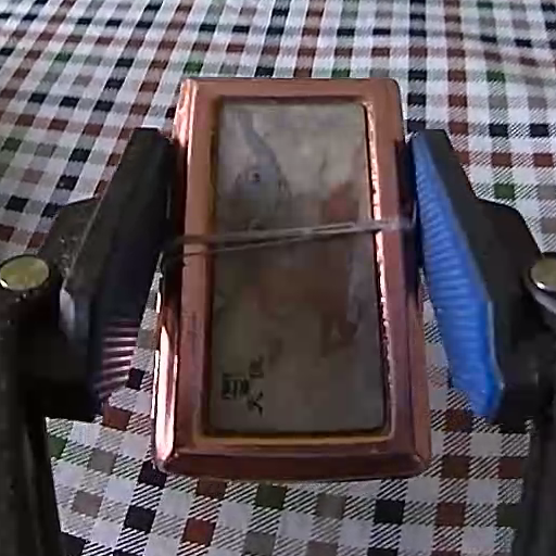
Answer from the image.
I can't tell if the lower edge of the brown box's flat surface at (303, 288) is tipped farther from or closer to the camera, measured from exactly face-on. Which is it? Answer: Closer
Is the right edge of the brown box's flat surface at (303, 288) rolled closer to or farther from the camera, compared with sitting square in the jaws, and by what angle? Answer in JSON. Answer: {"direction": "none", "degrees": 0}
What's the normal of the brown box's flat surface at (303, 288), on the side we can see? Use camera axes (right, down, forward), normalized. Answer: [-0.01, -0.29, -0.96]
